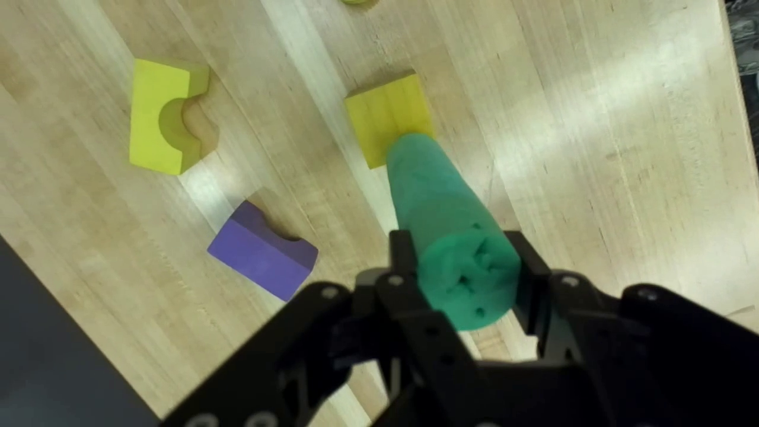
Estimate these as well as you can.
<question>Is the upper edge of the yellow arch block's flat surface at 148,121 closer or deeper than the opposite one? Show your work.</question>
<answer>Normal (right, down, forward): x=-0.02, y=0.38, z=-0.93
Result: Closer</answer>
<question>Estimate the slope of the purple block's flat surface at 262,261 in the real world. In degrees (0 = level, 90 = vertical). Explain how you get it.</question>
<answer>Normal (right, down, forward): x=0.02, y=0.34, z=-0.94
Up: x=-0.03, y=0.37, z=-0.93
Result: 4 degrees</answer>
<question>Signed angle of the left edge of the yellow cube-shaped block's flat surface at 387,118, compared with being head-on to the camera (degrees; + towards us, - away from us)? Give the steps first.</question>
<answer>Normal (right, down, forward): x=-0.02, y=0.40, z=-0.92
Result: 0</answer>
